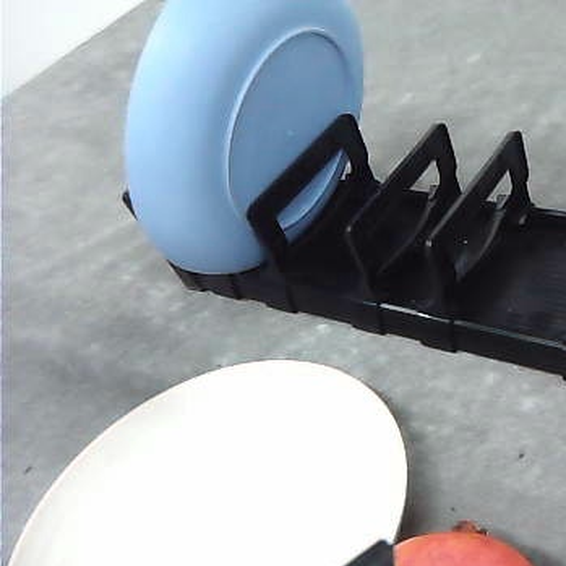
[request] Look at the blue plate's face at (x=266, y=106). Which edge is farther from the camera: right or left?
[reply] The right edge
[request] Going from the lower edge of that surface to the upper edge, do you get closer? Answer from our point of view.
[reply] Yep
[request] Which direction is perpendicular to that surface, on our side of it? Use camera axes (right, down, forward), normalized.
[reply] (0.77, 0.44, -0.46)
